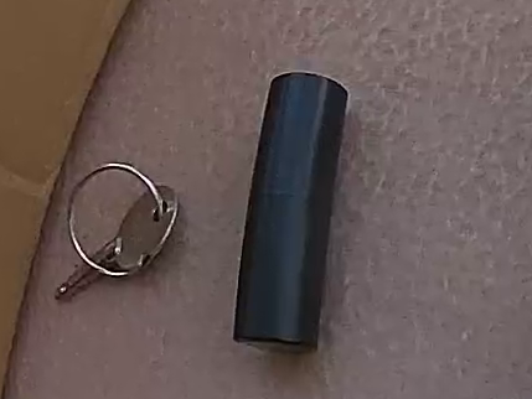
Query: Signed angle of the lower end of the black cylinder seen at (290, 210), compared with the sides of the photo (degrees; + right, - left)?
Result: -8
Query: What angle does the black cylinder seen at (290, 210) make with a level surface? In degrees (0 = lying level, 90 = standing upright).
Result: 1°
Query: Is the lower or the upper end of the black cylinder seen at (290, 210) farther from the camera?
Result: The upper end
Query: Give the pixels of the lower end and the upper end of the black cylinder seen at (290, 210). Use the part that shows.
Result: (275, 349) and (312, 72)
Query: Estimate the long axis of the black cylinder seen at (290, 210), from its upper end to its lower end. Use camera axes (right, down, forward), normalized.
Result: [-0.14, 0.96, -0.26]
